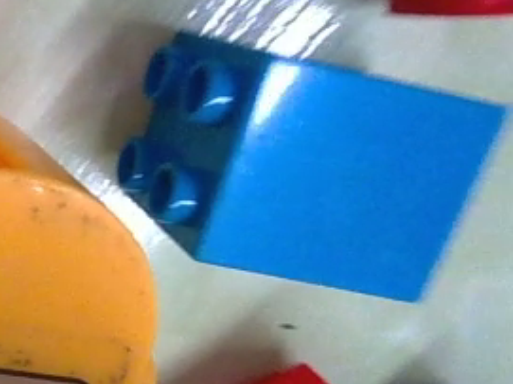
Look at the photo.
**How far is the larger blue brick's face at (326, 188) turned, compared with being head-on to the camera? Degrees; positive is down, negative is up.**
21

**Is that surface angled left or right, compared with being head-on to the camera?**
right

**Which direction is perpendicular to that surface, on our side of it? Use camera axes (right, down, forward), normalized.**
x=0.46, y=0.31, z=-0.83

